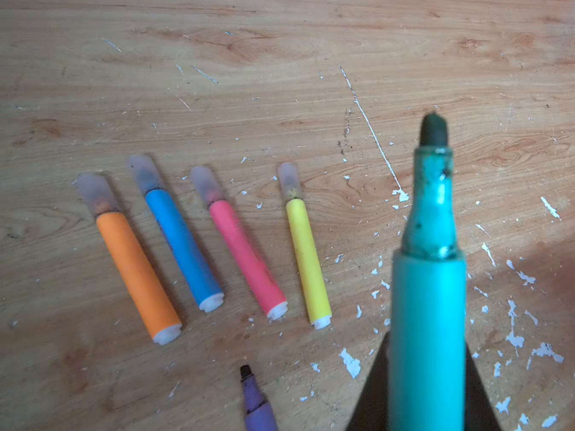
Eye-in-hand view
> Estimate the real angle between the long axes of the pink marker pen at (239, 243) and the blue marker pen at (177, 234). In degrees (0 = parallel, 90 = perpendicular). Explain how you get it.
Ends: upper (195, 166); lower (281, 316)
Axis, lower to upper (right, down, forward): x=-0.50, y=-0.77, z=0.40
Other ends: upper (135, 154); lower (216, 308)
Other axis, lower to upper: x=-0.50, y=-0.77, z=0.41
Result: 1 degree
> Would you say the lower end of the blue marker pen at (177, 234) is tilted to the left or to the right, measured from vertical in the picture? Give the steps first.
Ends: lower (216, 308); upper (135, 154)
Result: Right
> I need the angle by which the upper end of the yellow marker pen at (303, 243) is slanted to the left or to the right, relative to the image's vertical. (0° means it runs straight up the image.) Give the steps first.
Ends: upper (285, 162); lower (322, 328)
Result: 13 degrees left
